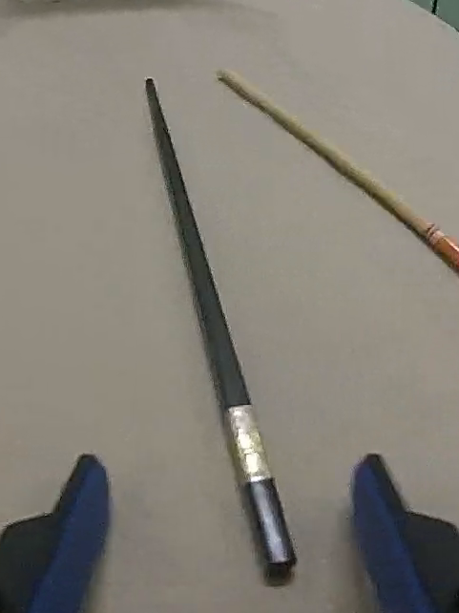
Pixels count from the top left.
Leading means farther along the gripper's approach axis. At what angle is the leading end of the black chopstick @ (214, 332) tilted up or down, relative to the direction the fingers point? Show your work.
Ends: upper (147, 79); lower (284, 584)
Axis, lower to upper (right, down, forward): x=-0.21, y=-0.70, z=0.68
Fingers: x=-0.01, y=-0.23, z=0.97
Result: 33 degrees up.

